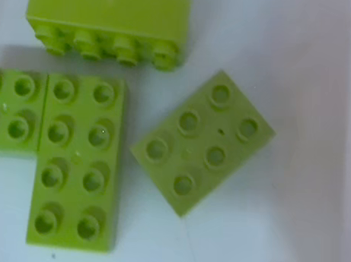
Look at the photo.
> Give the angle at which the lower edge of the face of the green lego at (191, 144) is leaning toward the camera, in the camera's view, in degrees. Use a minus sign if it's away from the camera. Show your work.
Normal (right, down, forward): (-0.06, -0.15, -0.99)
Result: 7
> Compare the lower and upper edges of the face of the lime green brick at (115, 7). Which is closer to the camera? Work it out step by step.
Normal (right, down, forward): (0.00, -0.16, -0.99)
Result: the lower edge
